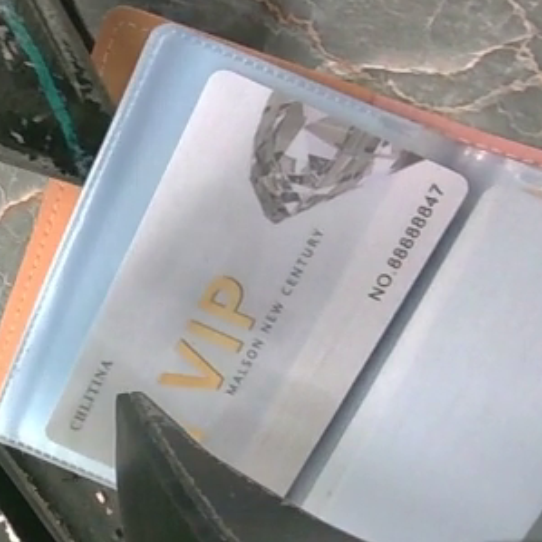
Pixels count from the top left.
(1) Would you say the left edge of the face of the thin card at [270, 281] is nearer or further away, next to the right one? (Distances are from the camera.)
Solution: nearer
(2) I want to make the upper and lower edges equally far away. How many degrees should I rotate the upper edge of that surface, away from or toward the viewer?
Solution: turn it away from the viewer by 10 degrees
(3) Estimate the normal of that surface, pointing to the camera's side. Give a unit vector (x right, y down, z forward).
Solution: [0.14, 0.15, -0.98]
